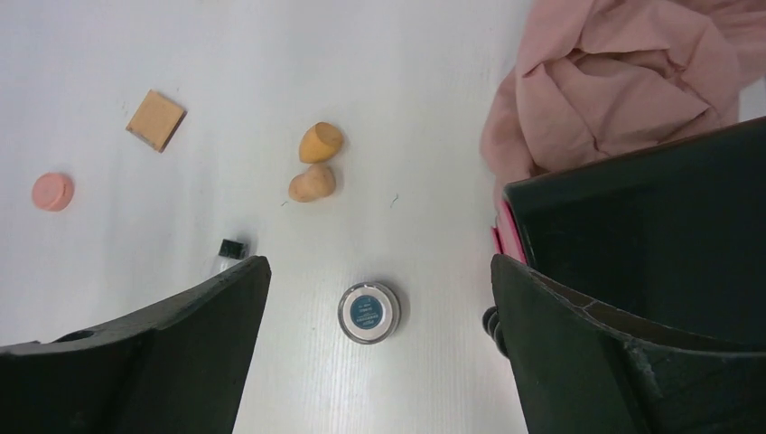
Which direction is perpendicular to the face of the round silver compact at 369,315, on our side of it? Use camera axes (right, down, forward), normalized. x=-0.23, y=-0.17, z=-0.96
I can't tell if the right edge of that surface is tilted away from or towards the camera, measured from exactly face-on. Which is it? Towards
